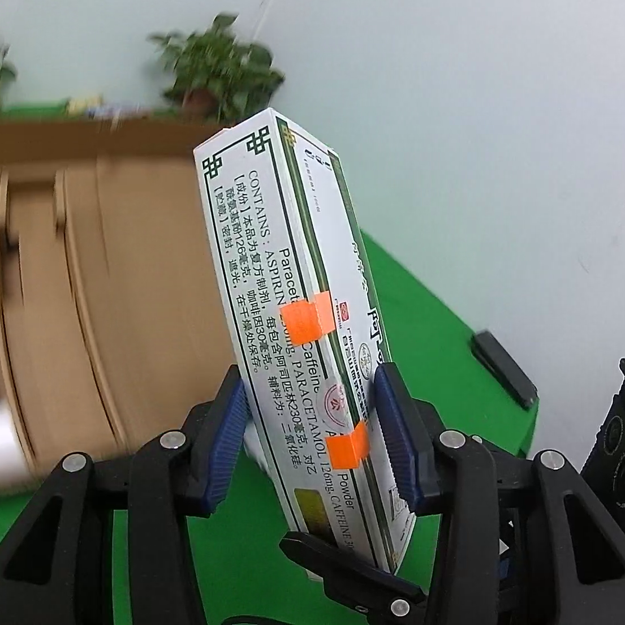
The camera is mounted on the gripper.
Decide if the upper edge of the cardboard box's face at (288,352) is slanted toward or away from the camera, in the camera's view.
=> Toward the camera.
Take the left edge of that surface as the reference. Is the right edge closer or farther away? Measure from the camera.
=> Closer.
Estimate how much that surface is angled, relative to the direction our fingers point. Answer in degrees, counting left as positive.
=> 27
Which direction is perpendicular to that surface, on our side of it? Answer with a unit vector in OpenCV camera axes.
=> [-0.43, 0.13, -0.89]
